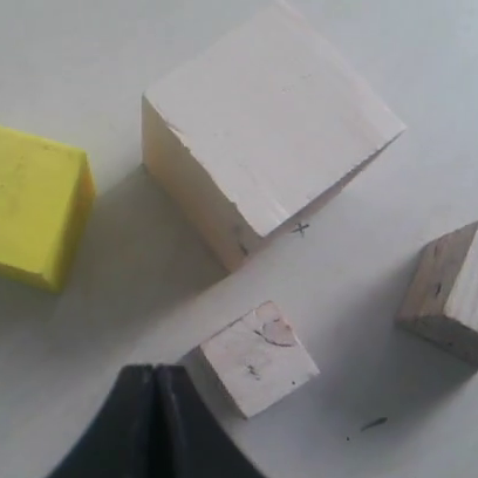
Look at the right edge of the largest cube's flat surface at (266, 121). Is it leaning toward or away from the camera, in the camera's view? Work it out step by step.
Normal (right, down, forward): [0.15, -0.25, -0.96]
Result: Away.

